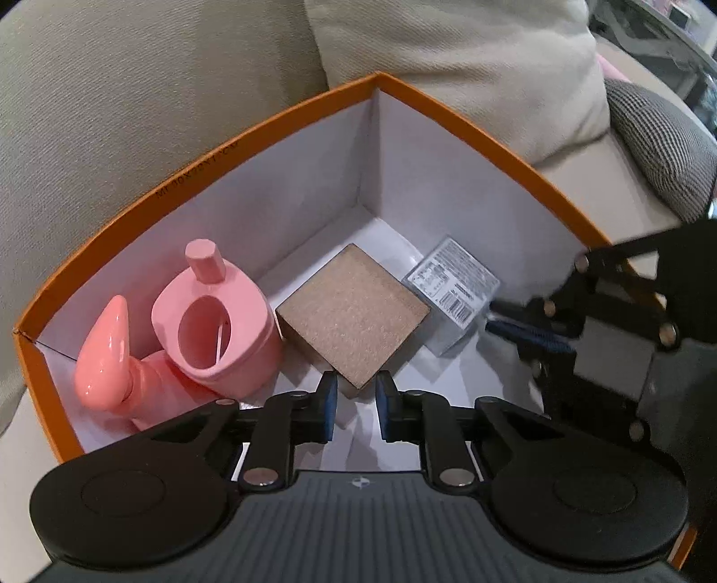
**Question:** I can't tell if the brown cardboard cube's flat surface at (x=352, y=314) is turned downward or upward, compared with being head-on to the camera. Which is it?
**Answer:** Up.

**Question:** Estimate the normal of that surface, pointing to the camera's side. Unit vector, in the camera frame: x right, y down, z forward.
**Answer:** x=0.08, y=-0.44, z=-0.90

